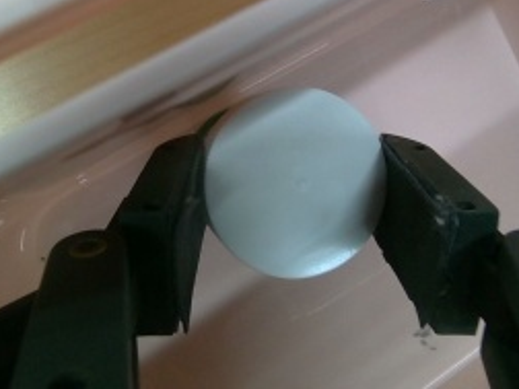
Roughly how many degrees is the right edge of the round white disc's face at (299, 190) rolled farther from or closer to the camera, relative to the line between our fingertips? 5 deg farther.
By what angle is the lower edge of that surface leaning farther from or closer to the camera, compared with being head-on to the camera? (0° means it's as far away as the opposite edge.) 3 deg farther.
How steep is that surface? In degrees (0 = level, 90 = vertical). 6 deg.
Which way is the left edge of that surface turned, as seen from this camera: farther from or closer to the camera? Closer.
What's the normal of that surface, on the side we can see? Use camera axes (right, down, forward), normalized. (0.12, 0.07, -0.99)
